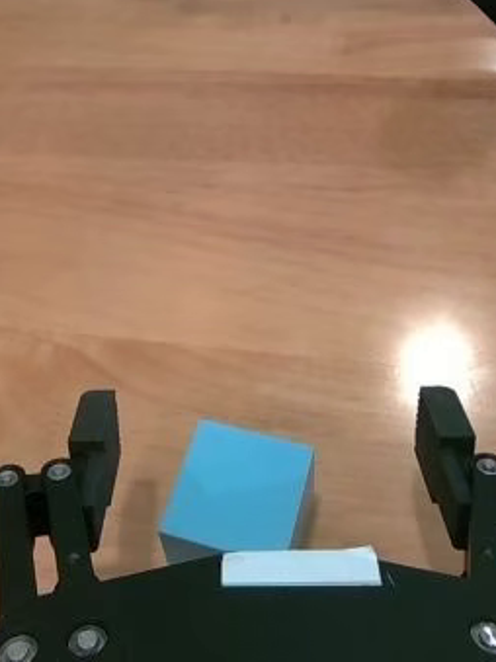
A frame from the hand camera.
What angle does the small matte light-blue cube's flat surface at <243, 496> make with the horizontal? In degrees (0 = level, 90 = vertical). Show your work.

Normal (right, down, forward): [-0.06, -0.63, -0.77]
Up: [-0.05, -0.59, -0.80]
Result: 3 degrees.

